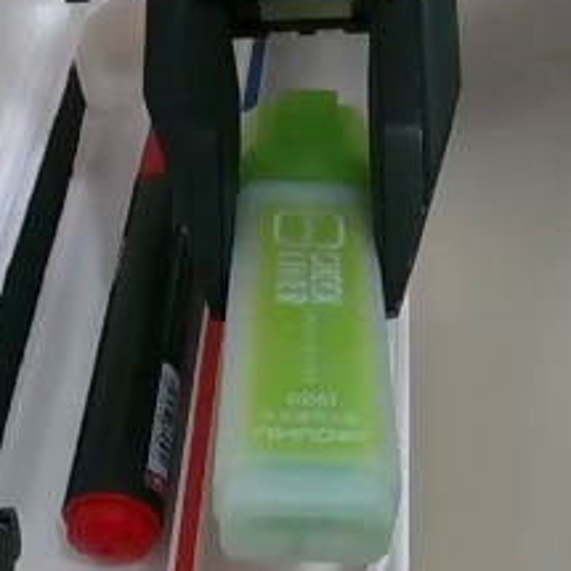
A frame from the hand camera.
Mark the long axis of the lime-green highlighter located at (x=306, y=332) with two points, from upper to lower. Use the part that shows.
(x=304, y=91) and (x=307, y=562)

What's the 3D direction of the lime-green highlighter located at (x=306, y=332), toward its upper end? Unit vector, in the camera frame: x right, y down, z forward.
x=0.01, y=-0.67, z=0.75

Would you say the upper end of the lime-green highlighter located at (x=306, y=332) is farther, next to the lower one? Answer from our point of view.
yes

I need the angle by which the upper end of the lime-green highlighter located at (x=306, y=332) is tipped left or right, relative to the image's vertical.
0 degrees

